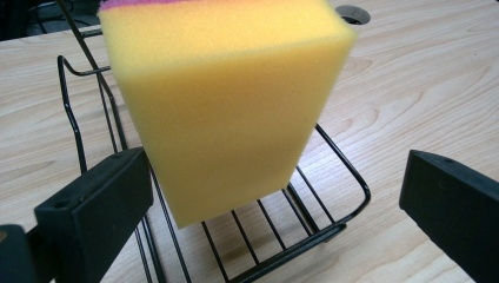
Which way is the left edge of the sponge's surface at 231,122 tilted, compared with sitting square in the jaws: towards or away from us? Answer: towards us
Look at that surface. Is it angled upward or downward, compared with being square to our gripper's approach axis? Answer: downward
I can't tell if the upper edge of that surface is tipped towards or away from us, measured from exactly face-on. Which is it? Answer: towards us
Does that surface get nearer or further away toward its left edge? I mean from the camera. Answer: nearer
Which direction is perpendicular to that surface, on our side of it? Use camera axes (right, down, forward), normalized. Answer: (0.30, 0.77, -0.56)
